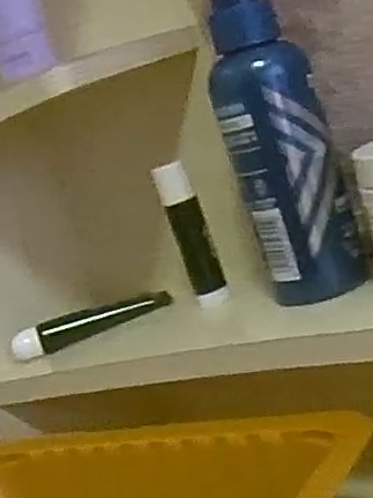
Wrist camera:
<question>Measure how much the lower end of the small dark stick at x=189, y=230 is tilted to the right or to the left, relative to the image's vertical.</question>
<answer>20 degrees right.</answer>
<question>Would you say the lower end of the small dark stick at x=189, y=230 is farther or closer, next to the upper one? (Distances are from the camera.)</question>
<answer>Farther.</answer>
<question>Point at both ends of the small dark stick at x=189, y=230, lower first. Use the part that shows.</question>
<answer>x=214, y=297 and x=164, y=163</answer>
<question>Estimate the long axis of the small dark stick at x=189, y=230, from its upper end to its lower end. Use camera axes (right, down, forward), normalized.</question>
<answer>x=0.35, y=0.92, z=0.19</answer>
